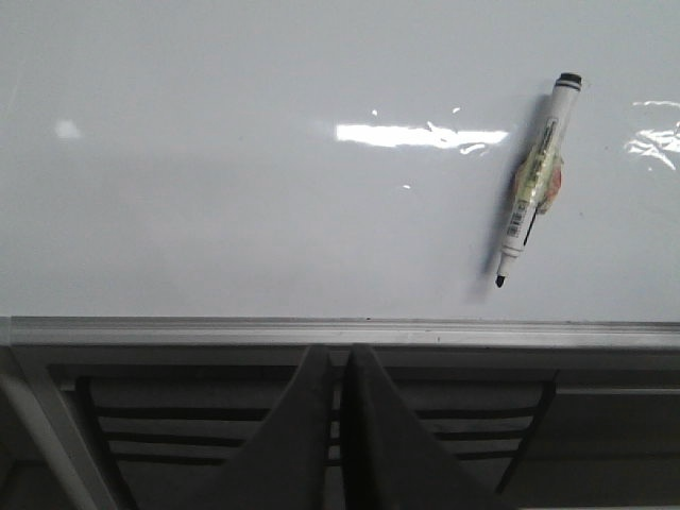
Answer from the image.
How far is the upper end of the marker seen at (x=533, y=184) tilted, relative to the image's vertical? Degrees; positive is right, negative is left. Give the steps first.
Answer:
Ends: upper (x=572, y=73); lower (x=498, y=286)
Result: 19
